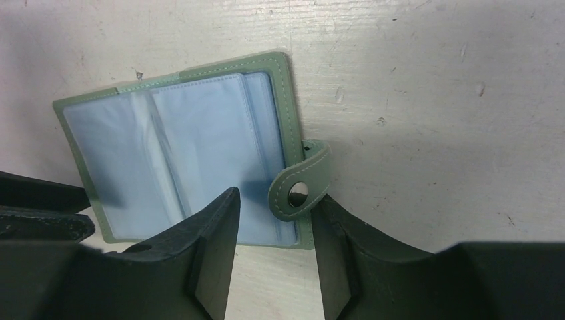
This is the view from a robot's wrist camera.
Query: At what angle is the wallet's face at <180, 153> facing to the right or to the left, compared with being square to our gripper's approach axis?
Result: Left by 22 degrees
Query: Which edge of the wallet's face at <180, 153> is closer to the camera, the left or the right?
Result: Right
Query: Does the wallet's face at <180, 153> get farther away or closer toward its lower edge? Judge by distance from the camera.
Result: Farther away
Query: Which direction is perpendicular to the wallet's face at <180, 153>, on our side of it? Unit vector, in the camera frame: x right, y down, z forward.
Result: x=-0.32, y=0.33, z=-0.89
